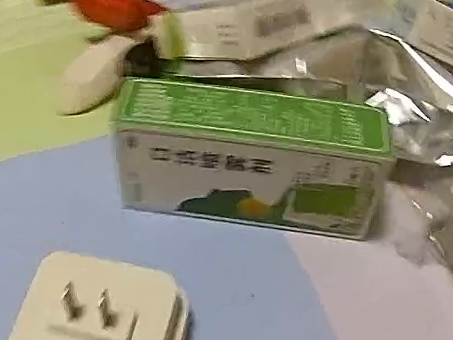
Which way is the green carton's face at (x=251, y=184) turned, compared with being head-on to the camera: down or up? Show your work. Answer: Normal (right, down, forward): (-0.12, 0.73, -0.68)
Result: Down
